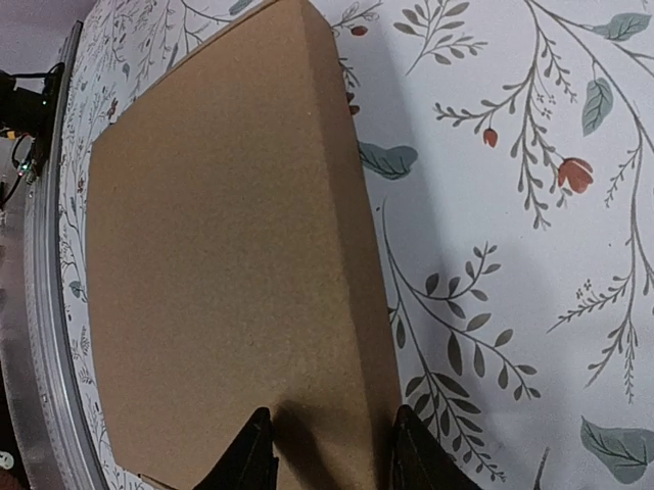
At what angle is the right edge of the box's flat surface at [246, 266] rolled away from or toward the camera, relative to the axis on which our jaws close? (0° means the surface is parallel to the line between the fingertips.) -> toward by 28°
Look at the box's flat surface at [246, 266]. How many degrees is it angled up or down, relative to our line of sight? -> up by 3°
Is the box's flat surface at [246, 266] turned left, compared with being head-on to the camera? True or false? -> true
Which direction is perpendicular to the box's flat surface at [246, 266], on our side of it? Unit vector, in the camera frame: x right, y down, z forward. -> x=-0.48, y=-0.09, z=-0.87
